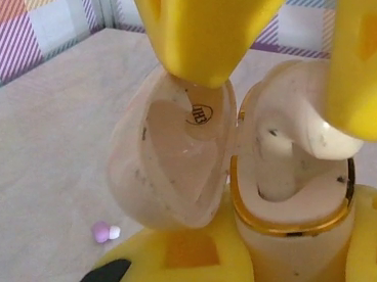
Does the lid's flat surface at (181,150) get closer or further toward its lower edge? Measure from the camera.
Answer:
Closer.
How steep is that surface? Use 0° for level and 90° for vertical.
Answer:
55°.
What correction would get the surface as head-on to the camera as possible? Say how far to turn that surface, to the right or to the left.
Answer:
Turn it left by 47°.
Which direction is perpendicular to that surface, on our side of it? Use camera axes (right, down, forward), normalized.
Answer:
[0.69, -0.36, -0.63]
